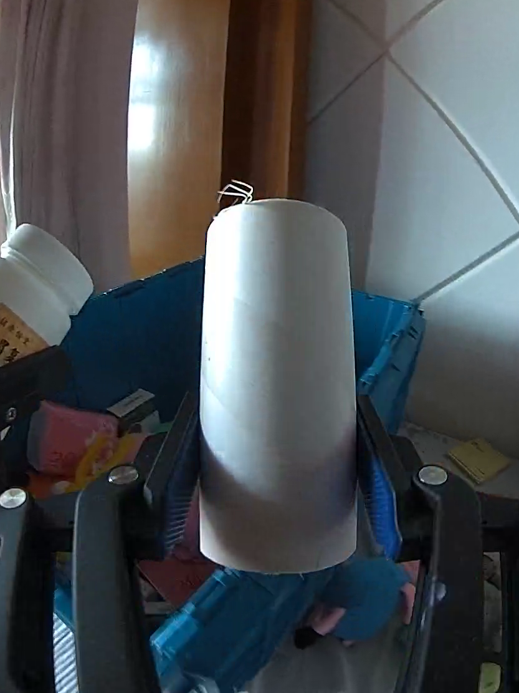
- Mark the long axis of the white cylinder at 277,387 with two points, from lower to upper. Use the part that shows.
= 276,572 and 276,199
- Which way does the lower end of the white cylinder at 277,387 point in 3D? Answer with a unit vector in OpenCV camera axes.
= (-0.01, 0.99, -0.16)
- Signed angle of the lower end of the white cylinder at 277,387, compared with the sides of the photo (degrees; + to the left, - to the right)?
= 0
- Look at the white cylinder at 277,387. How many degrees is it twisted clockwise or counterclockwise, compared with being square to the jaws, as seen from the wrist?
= 0 deg
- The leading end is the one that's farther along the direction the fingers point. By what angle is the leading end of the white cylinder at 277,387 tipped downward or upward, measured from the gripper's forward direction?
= upward by 60 deg
